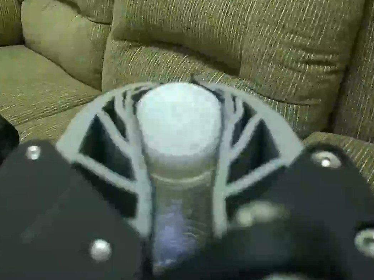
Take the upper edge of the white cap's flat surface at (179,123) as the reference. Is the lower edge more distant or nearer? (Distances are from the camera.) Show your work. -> Normal (right, down, forward): [0.01, -0.47, -0.88]
Result: nearer
